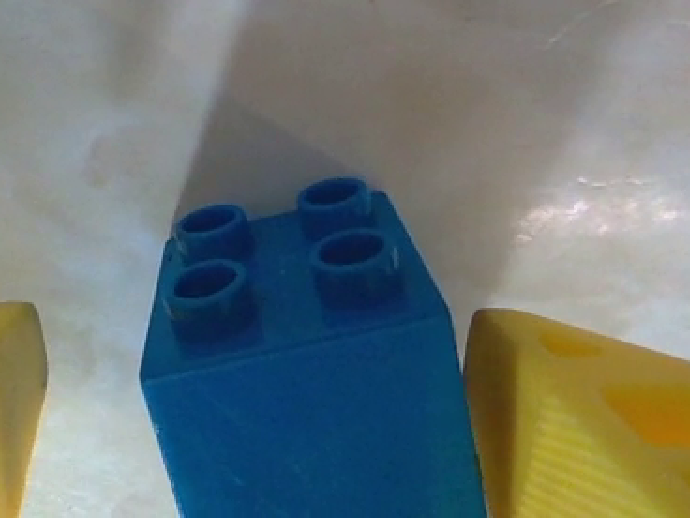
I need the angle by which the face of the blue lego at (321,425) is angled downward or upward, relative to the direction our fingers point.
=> 17 deg up
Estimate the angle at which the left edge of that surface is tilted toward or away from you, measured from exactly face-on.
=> 7 deg toward
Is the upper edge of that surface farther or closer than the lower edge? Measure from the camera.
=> Closer
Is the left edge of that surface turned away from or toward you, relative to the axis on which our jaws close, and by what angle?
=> 1 deg toward
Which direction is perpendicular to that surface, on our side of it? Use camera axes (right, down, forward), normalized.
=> x=0.14, y=0.39, z=-0.91
